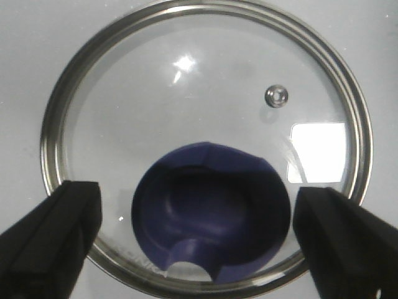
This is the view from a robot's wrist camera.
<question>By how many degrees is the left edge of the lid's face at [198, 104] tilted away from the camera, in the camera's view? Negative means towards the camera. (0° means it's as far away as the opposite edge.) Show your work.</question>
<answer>Normal (right, down, forward): x=0.01, y=0.31, z=-0.95
Result: 0</answer>
